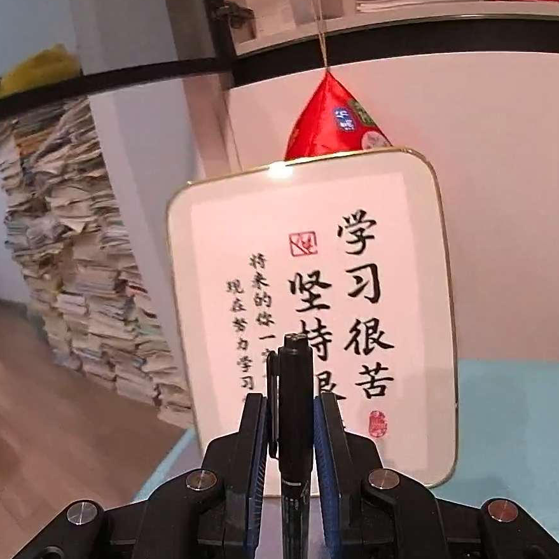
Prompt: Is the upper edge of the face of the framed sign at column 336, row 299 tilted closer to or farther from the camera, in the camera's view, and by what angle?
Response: 4 degrees closer

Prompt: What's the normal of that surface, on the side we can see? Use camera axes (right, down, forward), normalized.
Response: x=-0.21, y=0.03, z=-0.98

